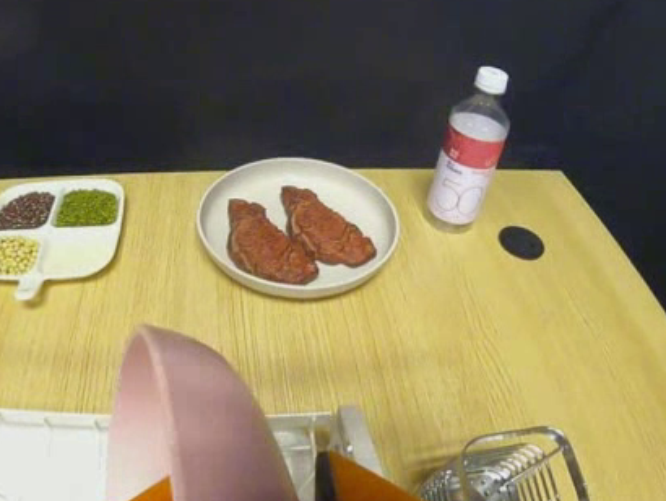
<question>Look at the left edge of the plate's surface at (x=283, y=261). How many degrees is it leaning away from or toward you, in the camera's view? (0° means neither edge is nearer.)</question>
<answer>5 degrees toward me</answer>
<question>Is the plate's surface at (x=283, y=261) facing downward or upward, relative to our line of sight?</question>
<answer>upward</answer>
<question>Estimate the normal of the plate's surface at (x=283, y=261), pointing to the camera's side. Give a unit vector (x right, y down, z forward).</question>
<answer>(0.13, -0.70, -0.70)</answer>
